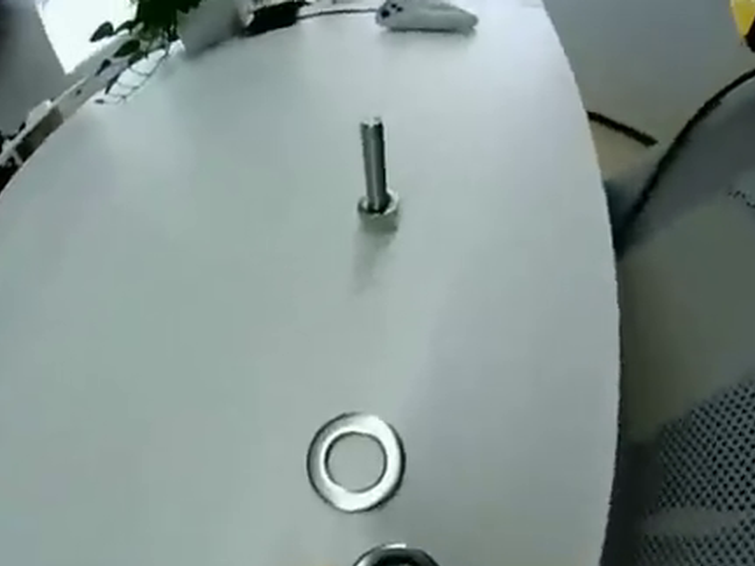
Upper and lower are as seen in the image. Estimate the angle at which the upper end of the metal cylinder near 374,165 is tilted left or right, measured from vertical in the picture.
Left by 4 degrees

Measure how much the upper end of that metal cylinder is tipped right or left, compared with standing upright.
Right by 1 degree

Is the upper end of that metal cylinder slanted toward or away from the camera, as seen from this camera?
Toward

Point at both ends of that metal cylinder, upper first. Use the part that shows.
371,118 and 378,213

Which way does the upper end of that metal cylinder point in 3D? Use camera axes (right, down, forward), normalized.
(-0.06, -0.60, -0.80)

